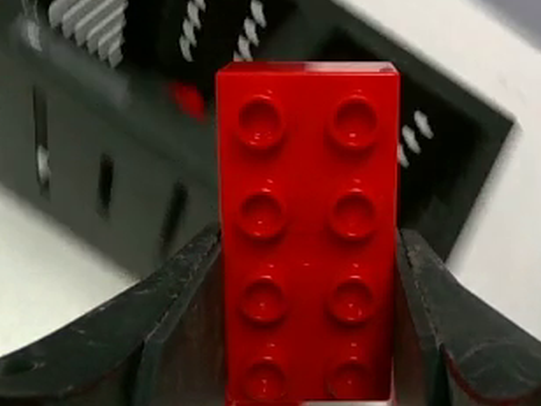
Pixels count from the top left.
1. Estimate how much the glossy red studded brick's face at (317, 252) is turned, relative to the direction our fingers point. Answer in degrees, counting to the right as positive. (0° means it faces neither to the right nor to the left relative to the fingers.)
2
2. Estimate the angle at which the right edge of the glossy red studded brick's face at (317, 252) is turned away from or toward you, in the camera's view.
1° toward me
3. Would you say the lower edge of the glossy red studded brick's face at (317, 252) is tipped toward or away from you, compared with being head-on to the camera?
away from me
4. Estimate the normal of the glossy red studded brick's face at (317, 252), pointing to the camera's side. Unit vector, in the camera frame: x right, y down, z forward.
(-0.08, 0.27, -0.96)
